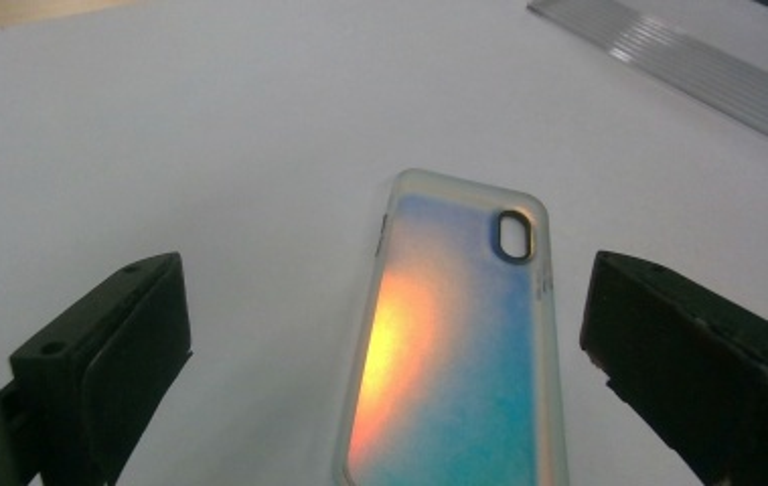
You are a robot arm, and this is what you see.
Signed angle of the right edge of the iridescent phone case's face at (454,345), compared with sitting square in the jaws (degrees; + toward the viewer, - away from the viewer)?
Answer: -6
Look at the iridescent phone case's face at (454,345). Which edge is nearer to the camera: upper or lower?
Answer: The lower edge.
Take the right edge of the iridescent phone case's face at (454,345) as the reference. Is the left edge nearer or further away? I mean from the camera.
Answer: Nearer.
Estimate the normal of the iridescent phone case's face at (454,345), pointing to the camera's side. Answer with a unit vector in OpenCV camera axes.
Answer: [0.19, -0.59, -0.78]
